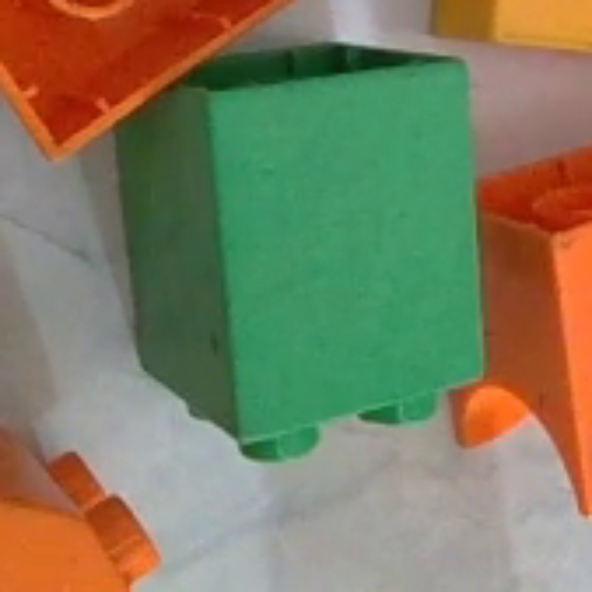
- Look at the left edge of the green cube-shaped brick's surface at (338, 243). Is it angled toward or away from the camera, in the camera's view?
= toward the camera
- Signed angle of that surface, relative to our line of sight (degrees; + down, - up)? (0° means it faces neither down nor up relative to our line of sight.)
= 12
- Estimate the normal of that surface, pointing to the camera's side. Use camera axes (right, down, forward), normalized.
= (0.41, 0.22, -0.89)
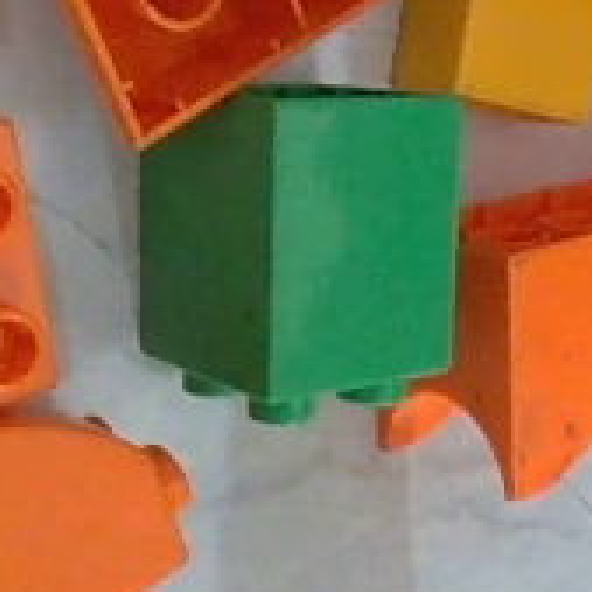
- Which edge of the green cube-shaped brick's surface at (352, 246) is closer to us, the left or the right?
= the left edge
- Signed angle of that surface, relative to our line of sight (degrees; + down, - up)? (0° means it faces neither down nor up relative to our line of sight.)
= 10
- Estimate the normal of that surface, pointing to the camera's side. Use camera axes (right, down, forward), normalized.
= (0.58, 0.17, -0.80)
